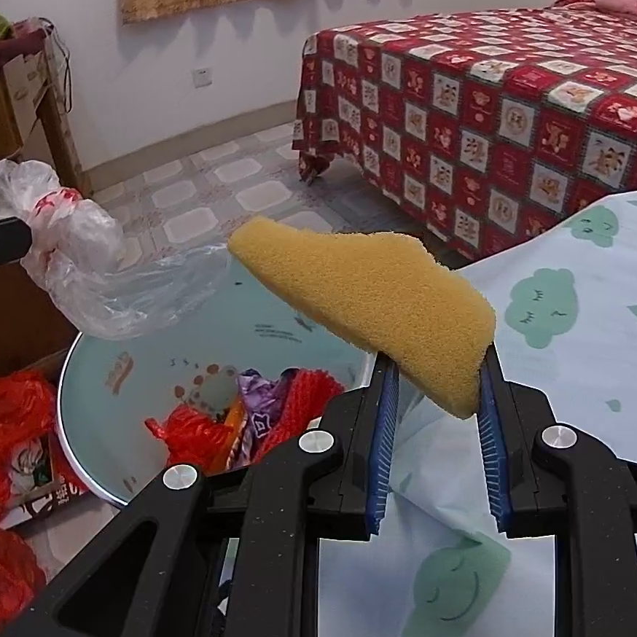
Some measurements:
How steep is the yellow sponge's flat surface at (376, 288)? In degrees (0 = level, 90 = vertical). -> 21°
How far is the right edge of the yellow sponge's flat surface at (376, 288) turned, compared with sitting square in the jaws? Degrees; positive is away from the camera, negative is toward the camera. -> -3
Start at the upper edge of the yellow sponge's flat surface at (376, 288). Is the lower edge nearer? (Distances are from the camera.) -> yes
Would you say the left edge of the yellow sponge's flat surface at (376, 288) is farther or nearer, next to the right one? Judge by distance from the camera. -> farther
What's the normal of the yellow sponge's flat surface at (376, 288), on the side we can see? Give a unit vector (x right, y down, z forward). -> [-0.26, -0.38, -0.89]
